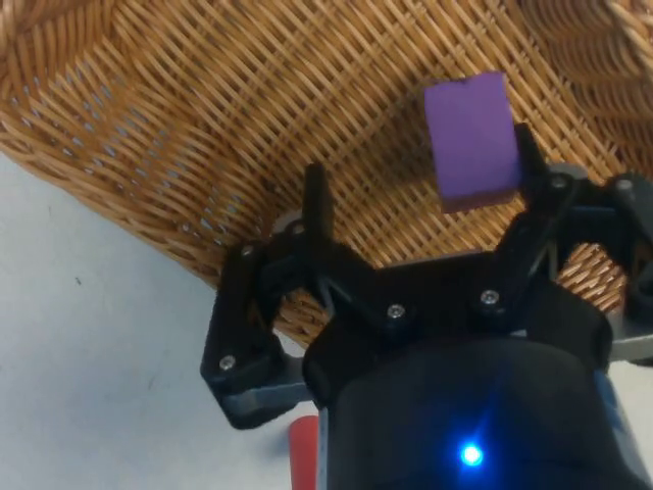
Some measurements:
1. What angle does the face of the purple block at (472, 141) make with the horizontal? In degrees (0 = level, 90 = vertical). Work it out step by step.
Normal (right, down, forward): x=-0.25, y=-0.12, z=-0.96
Up: x=0.08, y=0.61, z=-0.79
Result: 48°.
